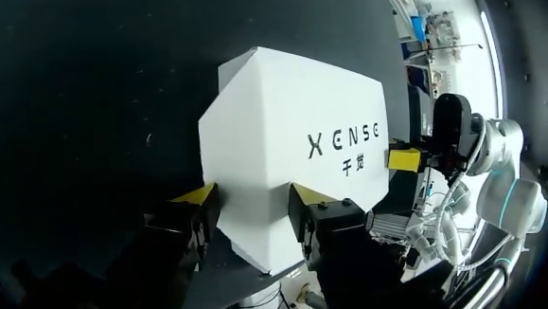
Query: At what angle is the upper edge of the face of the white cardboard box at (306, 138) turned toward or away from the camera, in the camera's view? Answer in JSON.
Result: {"direction": "toward", "degrees": 2}
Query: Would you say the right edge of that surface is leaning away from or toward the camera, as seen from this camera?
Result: away
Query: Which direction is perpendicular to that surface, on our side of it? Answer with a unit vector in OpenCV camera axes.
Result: x=0.63, y=0.10, z=-0.77
